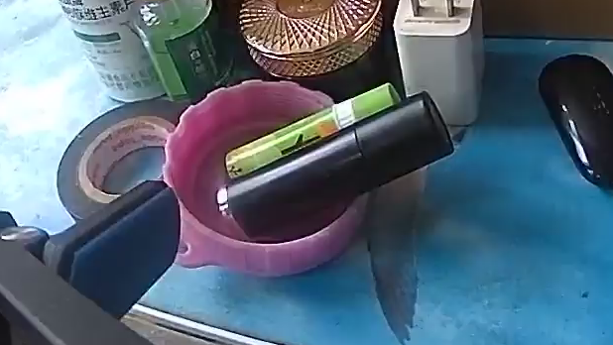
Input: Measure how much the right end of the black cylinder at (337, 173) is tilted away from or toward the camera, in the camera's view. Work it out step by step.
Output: Ends: right (441, 116); left (232, 227)
Axis, left to right (right, down, forward): x=0.84, y=-0.46, z=-0.28
Result: toward the camera by 15°
